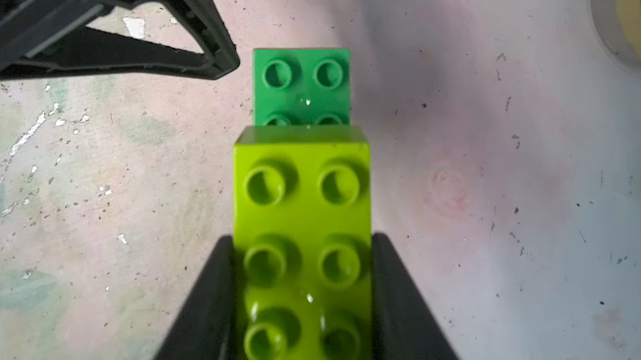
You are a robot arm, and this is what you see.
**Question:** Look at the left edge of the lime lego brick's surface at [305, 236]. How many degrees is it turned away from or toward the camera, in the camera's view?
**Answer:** Toward the camera by 2 deg

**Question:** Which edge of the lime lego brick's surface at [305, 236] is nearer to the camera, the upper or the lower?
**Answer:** The upper edge

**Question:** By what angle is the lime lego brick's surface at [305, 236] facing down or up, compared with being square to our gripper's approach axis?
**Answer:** Up by 30 deg

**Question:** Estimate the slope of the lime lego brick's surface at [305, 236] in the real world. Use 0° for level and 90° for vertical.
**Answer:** 5 deg

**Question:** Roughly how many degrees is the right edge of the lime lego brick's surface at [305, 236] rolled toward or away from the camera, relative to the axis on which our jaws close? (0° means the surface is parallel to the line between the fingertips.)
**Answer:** Away from the camera by 1 deg

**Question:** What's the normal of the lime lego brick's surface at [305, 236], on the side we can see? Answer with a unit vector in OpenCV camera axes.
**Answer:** x=0.08, y=0.27, z=-0.96

